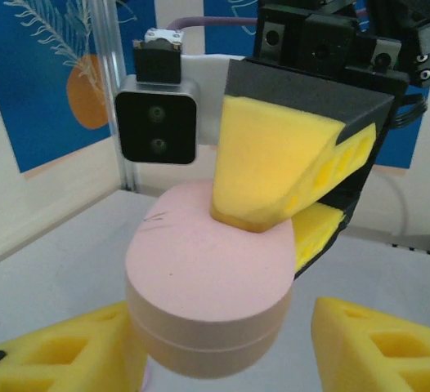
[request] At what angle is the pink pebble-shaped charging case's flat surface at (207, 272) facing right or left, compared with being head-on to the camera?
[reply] right by 1°
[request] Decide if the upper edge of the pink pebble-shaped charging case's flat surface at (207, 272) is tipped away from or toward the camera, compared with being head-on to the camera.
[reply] away
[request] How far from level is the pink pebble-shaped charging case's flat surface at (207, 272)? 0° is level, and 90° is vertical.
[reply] 11°
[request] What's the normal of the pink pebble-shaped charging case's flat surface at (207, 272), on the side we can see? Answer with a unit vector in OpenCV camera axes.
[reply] x=0.04, y=-0.79, z=-0.61
